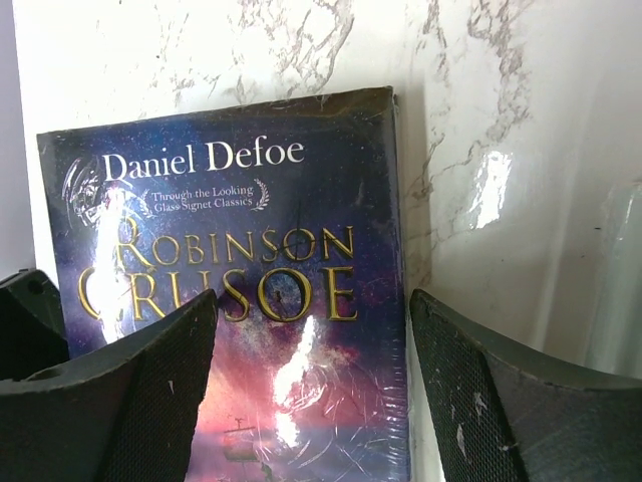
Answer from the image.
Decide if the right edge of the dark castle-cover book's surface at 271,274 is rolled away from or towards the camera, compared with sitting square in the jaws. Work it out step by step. Normal (right, down, forward): [-0.22, 0.12, -0.97]
Line between the fingertips: [1.00, -0.01, 0.01]
Result: Towards
